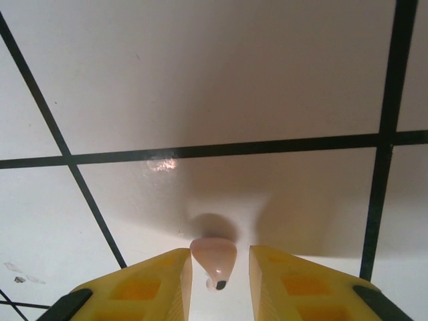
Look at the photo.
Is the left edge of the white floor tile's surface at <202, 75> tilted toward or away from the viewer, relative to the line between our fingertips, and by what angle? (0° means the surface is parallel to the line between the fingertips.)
12 deg away
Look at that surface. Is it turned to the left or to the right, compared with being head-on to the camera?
left
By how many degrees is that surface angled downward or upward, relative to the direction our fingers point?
5 deg down
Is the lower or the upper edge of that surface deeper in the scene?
lower
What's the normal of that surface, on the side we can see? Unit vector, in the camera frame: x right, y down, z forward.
(-0.20, 0.50, -0.84)
